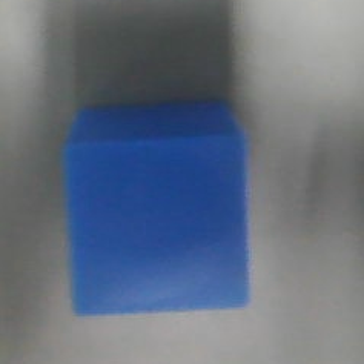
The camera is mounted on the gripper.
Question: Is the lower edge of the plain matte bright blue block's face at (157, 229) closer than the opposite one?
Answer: No.

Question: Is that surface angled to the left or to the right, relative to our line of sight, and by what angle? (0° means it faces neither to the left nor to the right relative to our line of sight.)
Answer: Right by 3 degrees.

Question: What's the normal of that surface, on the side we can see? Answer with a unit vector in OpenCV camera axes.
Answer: (0.07, 0.26, -0.96)

